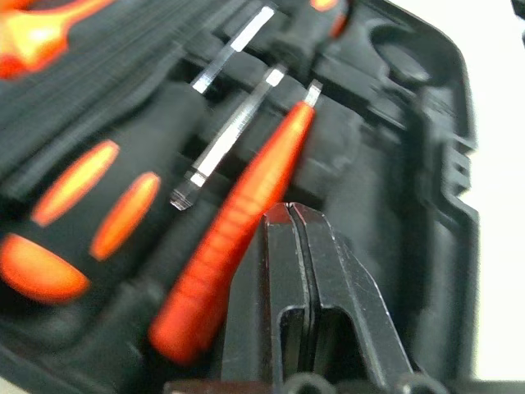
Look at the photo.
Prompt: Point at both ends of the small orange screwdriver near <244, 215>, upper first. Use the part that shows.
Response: <322, 84> and <162, 354>

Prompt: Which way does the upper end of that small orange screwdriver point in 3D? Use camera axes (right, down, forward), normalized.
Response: [0.43, -0.73, 0.53]

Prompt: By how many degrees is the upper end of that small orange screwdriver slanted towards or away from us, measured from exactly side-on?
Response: 35 degrees away

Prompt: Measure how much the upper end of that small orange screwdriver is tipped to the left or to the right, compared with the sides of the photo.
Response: 31 degrees right

